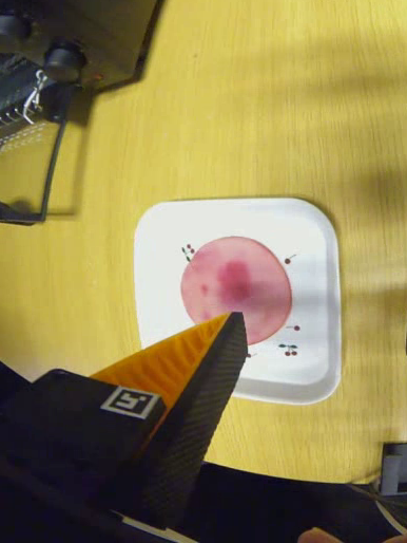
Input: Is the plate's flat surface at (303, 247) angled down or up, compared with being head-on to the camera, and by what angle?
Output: down by 3 deg
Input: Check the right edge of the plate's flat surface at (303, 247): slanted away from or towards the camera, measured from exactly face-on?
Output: towards
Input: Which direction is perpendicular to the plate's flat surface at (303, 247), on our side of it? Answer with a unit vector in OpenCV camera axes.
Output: (-0.55, 0.11, -0.83)
